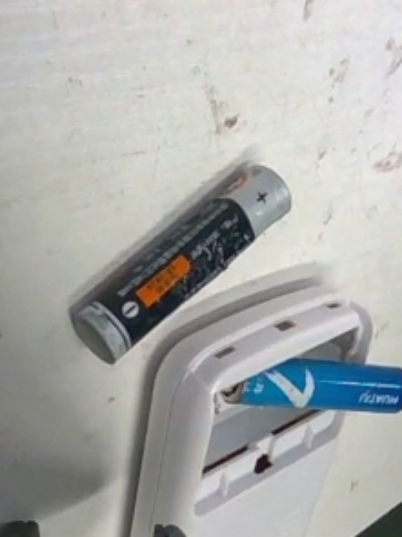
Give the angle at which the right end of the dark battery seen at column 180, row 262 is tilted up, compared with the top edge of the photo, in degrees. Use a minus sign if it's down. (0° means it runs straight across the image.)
39
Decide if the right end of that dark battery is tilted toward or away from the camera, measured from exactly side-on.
away from the camera
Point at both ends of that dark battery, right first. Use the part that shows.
column 281, row 179 and column 83, row 341
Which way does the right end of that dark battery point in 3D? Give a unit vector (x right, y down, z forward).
(0.71, -0.57, 0.42)
